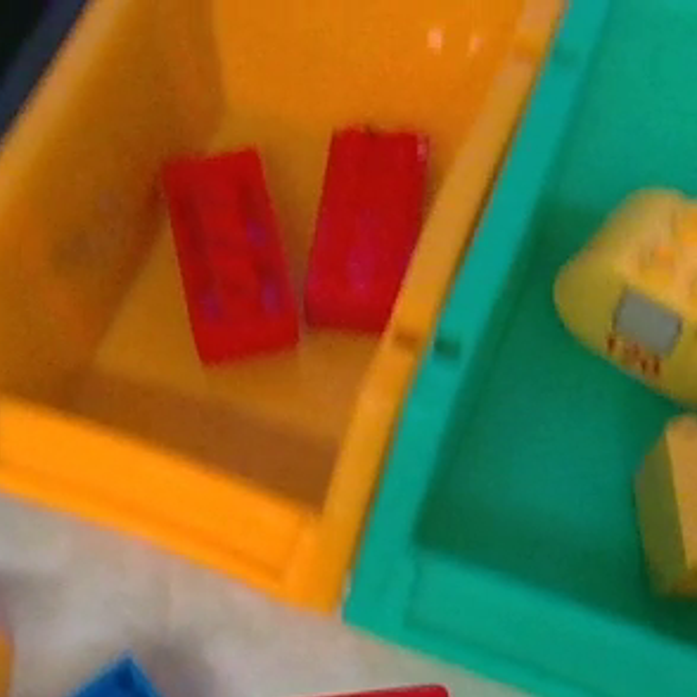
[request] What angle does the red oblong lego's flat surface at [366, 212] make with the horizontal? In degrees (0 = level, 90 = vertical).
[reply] 1°.
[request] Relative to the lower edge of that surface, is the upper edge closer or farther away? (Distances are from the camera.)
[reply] Farther away.
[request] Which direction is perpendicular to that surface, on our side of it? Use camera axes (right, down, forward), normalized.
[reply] [-0.02, -0.48, -0.88]
